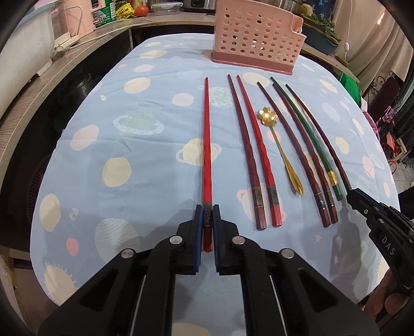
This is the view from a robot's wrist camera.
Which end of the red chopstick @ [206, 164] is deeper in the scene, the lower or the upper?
upper
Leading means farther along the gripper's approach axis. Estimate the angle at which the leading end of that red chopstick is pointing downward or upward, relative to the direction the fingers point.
up by 44°
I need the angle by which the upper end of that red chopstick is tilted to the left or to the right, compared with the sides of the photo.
0°
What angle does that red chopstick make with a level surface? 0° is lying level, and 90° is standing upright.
3°
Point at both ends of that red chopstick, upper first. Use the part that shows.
[206, 77] and [207, 252]
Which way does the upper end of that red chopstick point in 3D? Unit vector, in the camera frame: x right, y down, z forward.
(-0.01, -0.86, 0.51)
